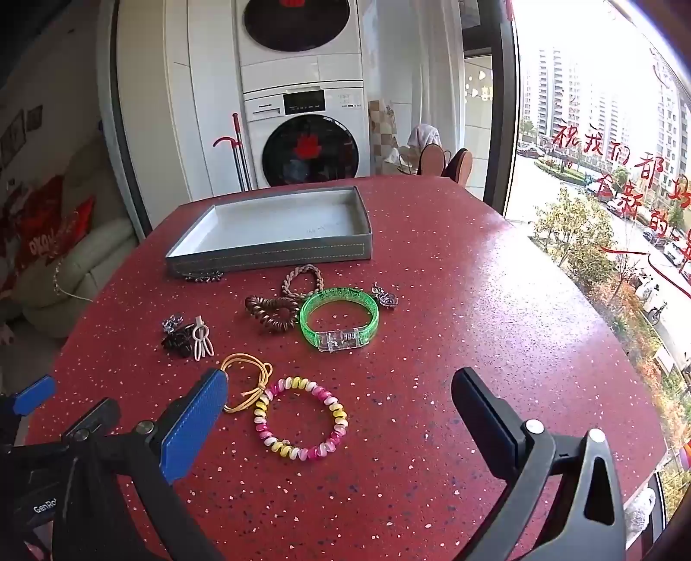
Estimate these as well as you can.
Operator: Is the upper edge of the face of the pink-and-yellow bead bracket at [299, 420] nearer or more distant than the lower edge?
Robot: more distant
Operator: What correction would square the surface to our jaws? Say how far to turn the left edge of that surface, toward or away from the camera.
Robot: turn it toward the camera by 4°
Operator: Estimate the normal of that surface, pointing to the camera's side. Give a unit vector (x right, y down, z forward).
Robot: x=-0.04, y=-0.80, z=-0.60
